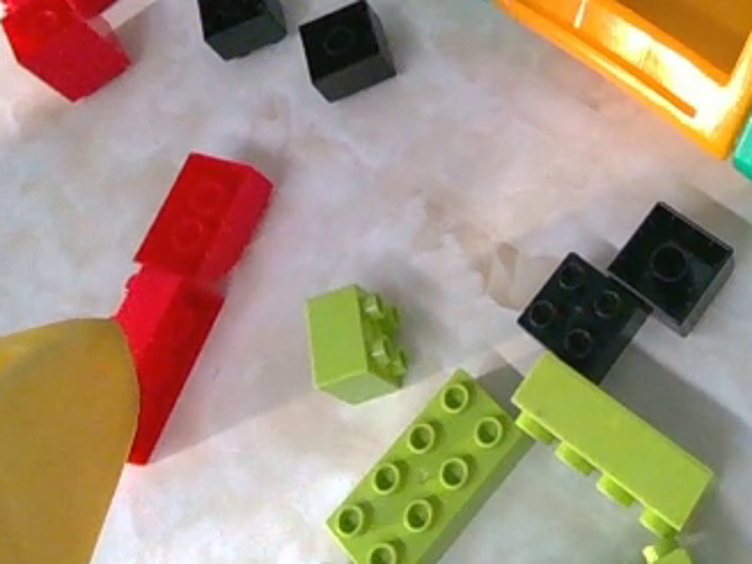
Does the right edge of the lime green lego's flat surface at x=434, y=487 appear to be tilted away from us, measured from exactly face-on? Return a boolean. false
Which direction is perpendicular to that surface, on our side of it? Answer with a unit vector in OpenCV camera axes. x=-0.37, y=-0.30, z=-0.88
